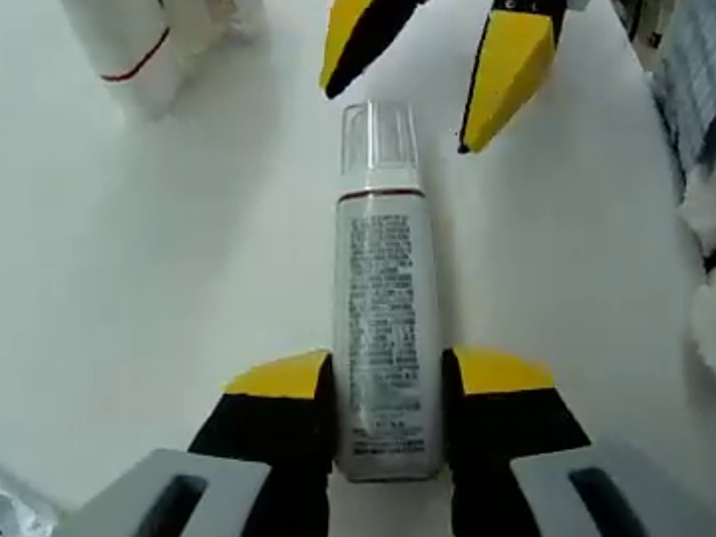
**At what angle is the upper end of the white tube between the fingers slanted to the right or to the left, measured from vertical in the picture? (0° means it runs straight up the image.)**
to the left by 2 deg

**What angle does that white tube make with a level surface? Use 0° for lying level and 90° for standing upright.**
1 deg

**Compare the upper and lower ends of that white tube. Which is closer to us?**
the lower end

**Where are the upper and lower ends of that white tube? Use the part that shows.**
(377, 105) and (390, 480)

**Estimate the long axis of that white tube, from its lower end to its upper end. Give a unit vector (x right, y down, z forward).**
(0.00, -0.91, 0.41)

